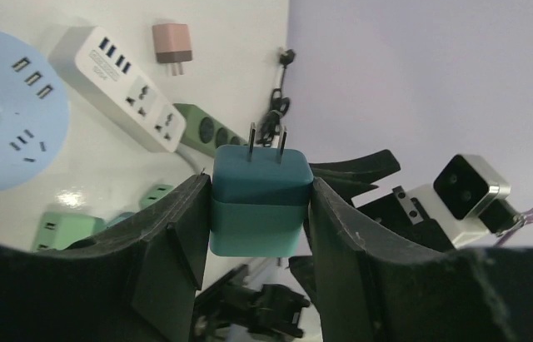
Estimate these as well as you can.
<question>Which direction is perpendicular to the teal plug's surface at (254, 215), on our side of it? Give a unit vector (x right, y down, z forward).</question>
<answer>(0.09, 0.55, -0.83)</answer>
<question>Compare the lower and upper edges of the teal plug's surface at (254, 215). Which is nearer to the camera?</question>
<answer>The upper edge.</answer>
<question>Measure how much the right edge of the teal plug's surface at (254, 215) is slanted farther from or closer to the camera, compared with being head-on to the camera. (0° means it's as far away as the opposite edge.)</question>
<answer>Farther from the camera by 5°.</answer>
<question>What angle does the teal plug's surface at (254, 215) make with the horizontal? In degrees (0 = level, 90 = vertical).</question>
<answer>63°.</answer>
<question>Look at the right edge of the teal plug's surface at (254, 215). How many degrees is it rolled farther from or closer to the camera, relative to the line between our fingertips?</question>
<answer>Farther from the camera by 7°.</answer>
